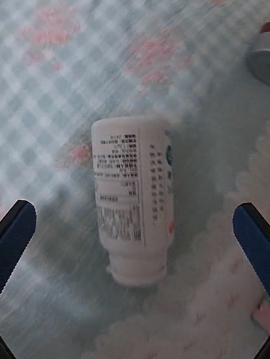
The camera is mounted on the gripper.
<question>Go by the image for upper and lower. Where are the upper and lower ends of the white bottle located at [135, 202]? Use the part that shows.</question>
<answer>[133, 116] and [137, 286]</answer>
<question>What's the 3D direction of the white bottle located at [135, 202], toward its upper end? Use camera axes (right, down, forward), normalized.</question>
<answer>[-0.02, -0.99, -0.12]</answer>
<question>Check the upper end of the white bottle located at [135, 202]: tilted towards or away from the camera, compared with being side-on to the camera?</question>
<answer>Towards.</answer>
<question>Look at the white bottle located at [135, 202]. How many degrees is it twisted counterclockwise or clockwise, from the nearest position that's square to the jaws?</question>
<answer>Counterclockwise by 2°.</answer>
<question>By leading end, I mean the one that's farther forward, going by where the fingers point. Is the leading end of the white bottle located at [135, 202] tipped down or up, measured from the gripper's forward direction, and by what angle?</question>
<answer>Up by 72°.</answer>
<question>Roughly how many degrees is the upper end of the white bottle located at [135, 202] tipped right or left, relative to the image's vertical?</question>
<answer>Left by 1°.</answer>
